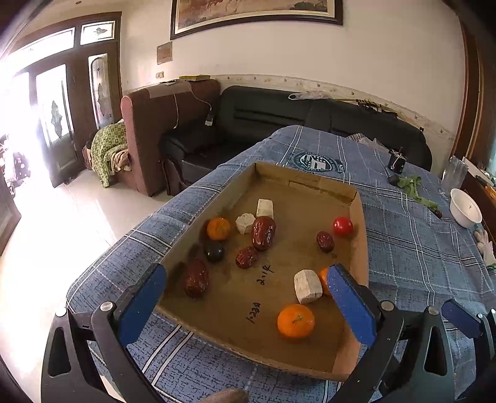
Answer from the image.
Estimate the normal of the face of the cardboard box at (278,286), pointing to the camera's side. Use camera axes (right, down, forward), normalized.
[0.05, -0.79, -0.61]

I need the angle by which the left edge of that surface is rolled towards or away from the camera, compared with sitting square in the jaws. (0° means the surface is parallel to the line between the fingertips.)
2° towards

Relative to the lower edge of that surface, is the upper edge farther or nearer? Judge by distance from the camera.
farther

